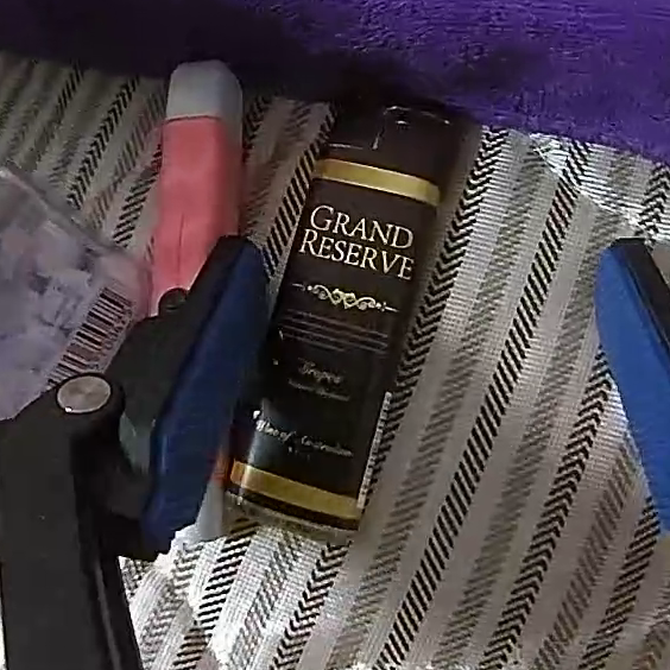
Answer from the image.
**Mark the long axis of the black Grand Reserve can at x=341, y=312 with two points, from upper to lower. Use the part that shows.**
x=397, y=99 and x=287, y=523

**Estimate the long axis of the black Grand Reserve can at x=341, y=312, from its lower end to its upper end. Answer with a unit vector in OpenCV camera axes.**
(0.25, -0.96, 0.10)

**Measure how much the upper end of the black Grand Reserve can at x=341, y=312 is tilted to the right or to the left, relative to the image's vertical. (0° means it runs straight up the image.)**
15° right

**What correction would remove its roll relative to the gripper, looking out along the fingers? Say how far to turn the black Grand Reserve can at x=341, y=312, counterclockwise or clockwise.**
Turn it 17° CCW

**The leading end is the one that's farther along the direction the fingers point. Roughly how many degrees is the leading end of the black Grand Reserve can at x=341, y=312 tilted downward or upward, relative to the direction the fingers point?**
47° up

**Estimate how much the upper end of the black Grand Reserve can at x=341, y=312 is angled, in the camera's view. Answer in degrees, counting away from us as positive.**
8

